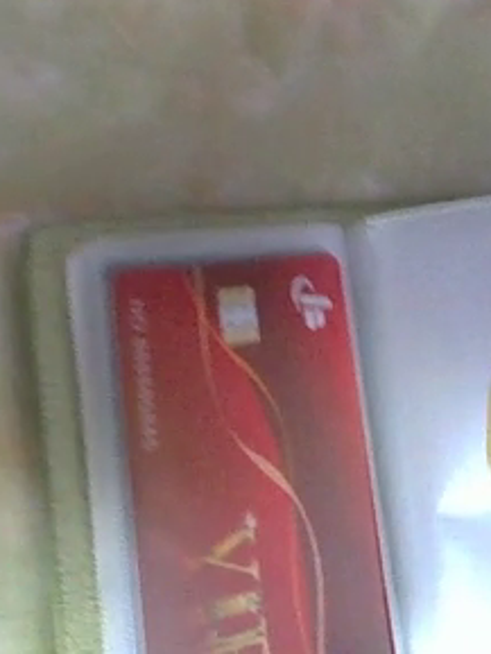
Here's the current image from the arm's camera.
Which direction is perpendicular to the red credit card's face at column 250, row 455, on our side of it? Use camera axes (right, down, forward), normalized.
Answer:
x=0.50, y=-0.03, z=-0.87
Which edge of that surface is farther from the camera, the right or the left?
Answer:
Right
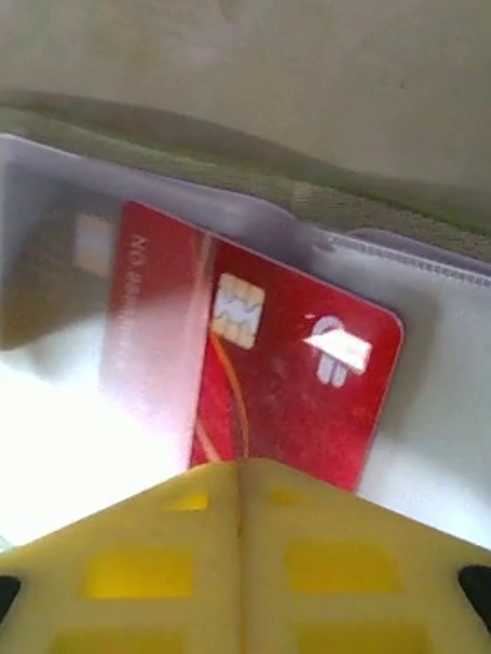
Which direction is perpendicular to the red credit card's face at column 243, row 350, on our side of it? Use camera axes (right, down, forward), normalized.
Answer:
x=-0.56, y=0.31, z=-0.77
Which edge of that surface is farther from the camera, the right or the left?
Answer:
Left
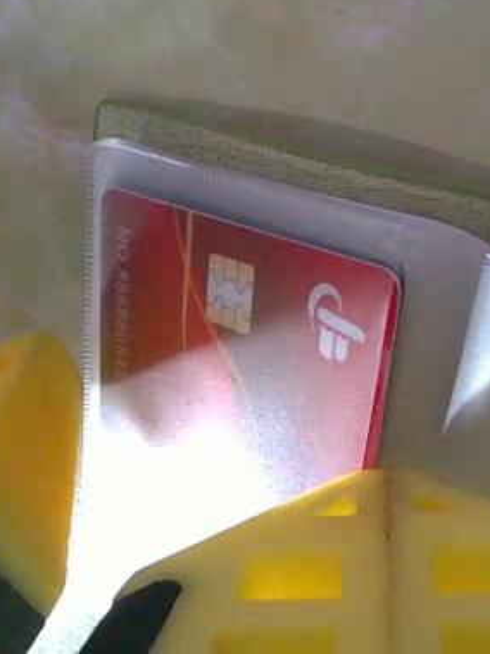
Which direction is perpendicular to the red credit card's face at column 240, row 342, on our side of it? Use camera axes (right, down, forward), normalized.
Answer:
x=-0.63, y=0.31, z=-0.71
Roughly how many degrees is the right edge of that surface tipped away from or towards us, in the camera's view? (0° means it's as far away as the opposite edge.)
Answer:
Towards by 42 deg
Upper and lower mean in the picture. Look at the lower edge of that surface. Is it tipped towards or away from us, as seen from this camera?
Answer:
Away
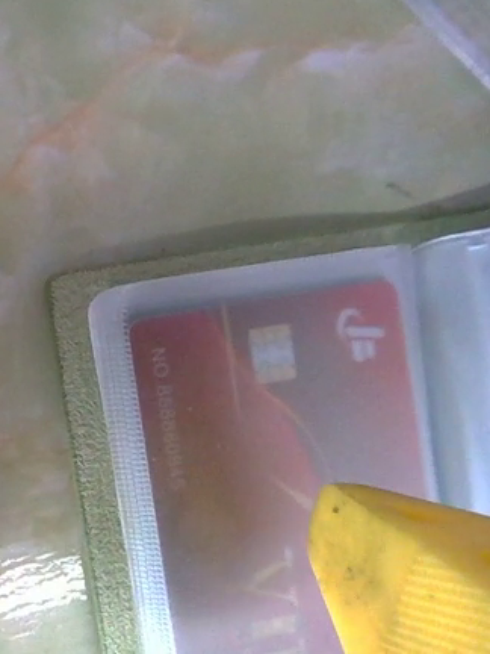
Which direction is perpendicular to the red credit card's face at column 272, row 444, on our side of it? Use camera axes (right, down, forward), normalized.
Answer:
x=0.40, y=0.06, z=-0.92
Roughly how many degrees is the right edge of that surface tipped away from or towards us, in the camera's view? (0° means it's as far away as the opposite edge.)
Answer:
Away by 26 deg
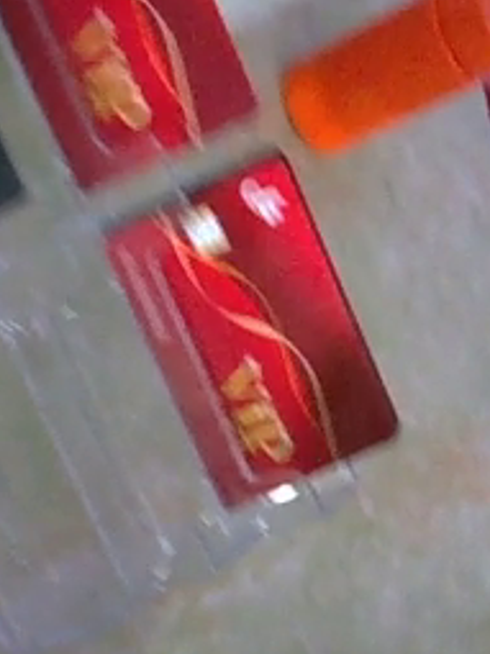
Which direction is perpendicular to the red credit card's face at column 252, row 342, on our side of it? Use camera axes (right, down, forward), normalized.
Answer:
x=0.05, y=0.09, z=-0.99
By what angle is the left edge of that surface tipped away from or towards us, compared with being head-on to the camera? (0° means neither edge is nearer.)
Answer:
Towards by 3 deg
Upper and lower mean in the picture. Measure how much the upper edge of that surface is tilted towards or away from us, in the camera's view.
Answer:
Towards by 6 deg
